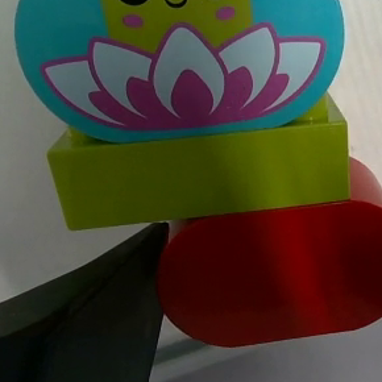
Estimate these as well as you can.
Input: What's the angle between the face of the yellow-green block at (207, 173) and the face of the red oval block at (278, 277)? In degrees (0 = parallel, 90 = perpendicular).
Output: 2°
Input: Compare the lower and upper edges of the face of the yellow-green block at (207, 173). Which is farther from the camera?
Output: the lower edge
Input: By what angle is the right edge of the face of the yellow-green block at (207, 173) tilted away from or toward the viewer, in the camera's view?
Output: toward the viewer by 3°
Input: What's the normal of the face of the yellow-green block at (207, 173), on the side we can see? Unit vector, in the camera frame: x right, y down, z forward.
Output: x=-0.07, y=0.47, z=-0.88
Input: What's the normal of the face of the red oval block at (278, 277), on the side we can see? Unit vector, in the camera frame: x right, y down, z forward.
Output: x=-0.09, y=0.44, z=-0.89
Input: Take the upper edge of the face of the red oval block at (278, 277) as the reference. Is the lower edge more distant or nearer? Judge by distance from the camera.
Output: more distant
